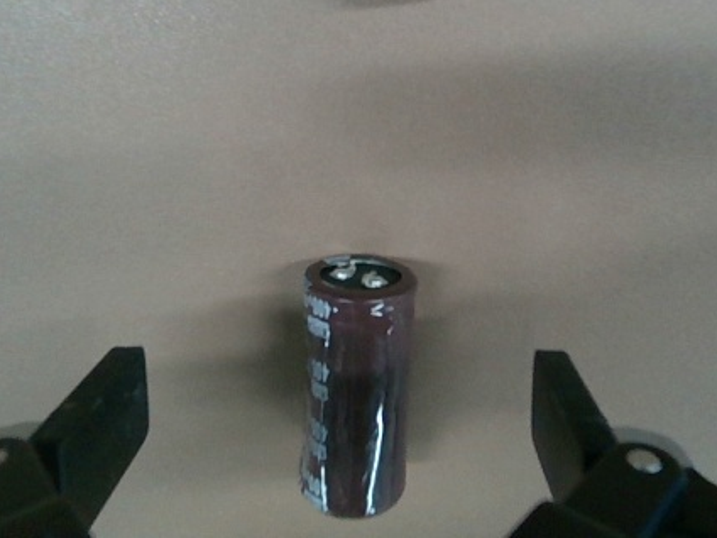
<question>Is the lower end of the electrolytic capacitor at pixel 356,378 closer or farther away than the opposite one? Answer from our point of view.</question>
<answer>Farther away.</answer>
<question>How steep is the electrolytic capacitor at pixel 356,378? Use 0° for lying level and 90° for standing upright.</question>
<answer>0 deg.</answer>
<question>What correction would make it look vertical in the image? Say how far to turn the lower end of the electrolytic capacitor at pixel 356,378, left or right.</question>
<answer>Turn it 2 deg right.</answer>
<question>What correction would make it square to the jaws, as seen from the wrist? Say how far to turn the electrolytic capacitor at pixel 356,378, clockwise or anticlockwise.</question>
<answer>Turn it 3 deg anticlockwise.</answer>
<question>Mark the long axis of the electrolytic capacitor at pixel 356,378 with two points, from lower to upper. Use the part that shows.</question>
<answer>351,518 and 361,255</answer>
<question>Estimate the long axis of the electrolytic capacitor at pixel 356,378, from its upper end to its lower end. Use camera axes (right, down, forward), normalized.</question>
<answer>[-0.03, 0.93, 0.36]</answer>
